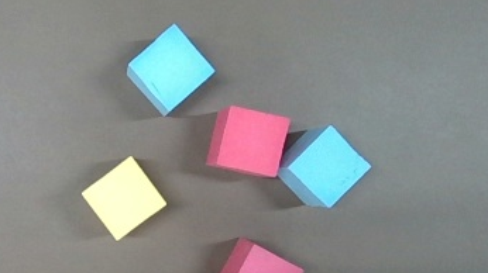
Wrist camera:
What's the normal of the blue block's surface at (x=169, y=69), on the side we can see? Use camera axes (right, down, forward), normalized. [0.25, -0.03, -0.97]
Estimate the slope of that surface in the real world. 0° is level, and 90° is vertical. 1 deg
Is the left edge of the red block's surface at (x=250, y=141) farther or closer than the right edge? closer
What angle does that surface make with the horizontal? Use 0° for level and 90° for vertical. 0 deg
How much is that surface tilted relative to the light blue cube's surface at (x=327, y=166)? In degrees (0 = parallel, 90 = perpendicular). 0 deg
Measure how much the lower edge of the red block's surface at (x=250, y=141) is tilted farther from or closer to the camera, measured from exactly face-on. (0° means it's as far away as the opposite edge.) closer by 2 deg
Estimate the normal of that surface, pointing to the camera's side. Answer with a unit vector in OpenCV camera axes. [0.25, -0.04, -0.97]
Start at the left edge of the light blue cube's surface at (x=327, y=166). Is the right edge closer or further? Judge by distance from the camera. further
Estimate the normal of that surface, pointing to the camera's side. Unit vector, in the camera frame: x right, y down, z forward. [0.24, -0.05, -0.97]
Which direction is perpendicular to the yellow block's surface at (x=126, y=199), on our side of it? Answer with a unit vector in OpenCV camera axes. [0.27, -0.06, -0.96]
